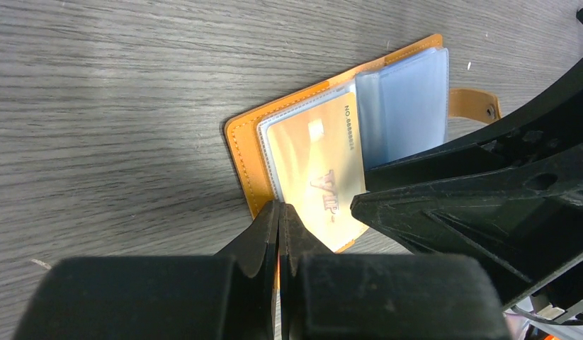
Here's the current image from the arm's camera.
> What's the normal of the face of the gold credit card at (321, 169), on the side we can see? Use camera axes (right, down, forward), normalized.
[0.58, 0.24, -0.78]
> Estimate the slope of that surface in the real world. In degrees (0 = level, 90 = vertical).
2 deg.
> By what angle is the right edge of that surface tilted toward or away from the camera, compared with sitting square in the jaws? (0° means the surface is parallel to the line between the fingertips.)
34 deg away from the camera.
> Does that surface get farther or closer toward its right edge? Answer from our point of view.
Farther.
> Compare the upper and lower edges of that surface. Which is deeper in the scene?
The lower edge.
